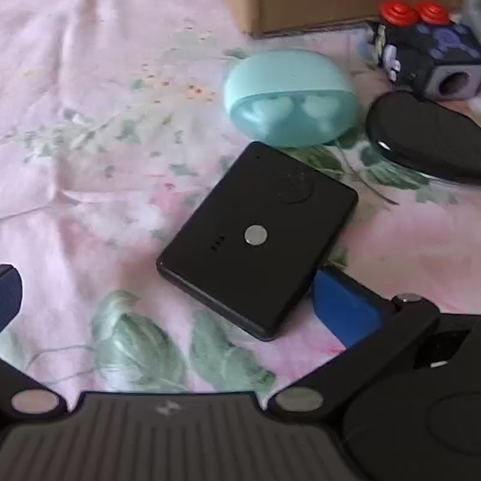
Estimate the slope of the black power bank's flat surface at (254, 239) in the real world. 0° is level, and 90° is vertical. 1°
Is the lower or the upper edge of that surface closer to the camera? The lower edge
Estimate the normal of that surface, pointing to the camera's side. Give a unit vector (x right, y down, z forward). (0.00, -0.44, -0.90)
